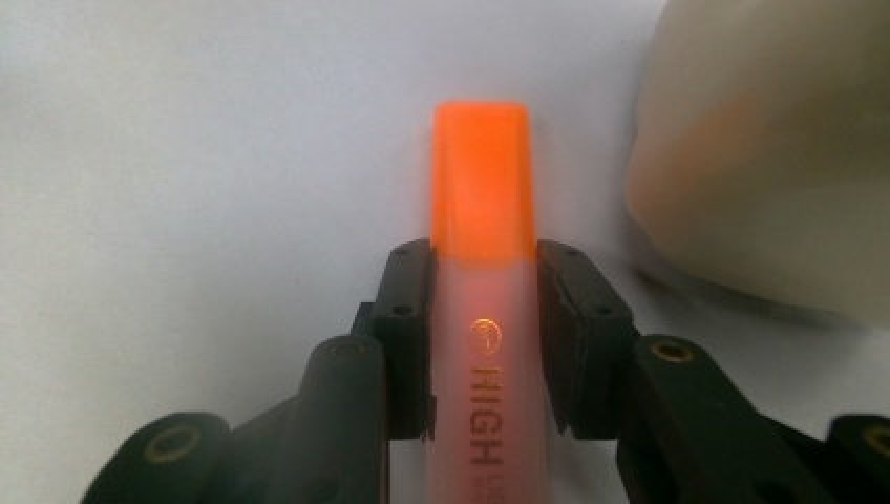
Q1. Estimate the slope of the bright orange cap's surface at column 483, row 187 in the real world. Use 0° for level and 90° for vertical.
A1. 9 deg.

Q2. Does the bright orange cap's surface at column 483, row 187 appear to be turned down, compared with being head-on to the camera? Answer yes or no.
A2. No.

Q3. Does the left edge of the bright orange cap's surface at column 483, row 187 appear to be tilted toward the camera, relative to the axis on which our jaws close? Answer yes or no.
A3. No.

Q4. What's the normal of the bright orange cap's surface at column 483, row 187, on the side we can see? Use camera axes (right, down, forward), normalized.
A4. [-0.13, -0.28, -0.95]

